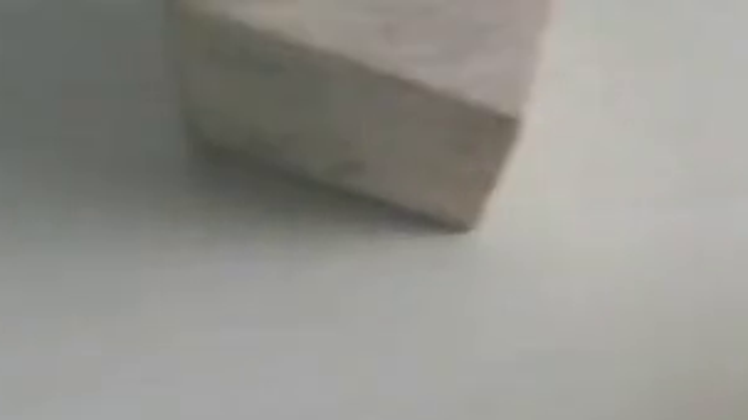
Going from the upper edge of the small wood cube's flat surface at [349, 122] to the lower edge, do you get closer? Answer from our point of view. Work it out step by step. Normal (right, down, forward): x=-0.27, y=0.90, z=-0.34
Result: No.
